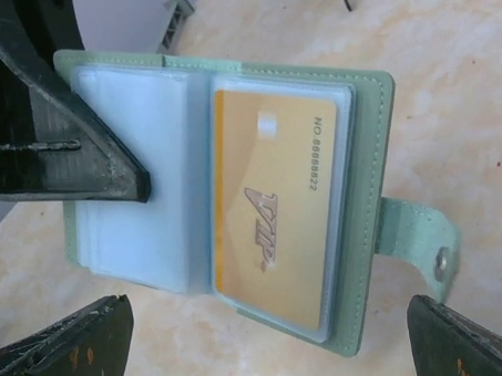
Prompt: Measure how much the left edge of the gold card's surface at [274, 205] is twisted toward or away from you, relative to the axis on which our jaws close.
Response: Away by 39°.

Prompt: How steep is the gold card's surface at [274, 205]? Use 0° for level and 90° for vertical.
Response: 42°.

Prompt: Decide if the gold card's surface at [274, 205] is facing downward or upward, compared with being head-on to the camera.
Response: Down.

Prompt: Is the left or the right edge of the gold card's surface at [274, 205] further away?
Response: Left.

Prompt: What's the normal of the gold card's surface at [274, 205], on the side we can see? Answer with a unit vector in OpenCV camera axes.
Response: (-0.66, 0.14, -0.73)

